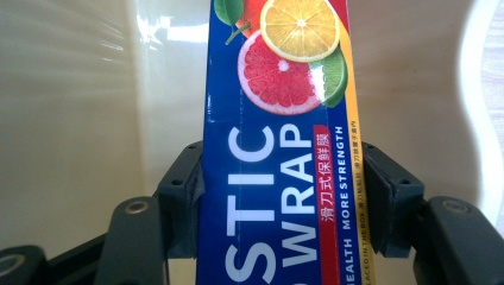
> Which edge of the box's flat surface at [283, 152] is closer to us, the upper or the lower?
lower
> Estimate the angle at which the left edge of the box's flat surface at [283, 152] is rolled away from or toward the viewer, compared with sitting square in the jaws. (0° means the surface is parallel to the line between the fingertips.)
0 degrees
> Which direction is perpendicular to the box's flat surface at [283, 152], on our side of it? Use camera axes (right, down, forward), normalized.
x=0.00, y=-0.18, z=-0.98
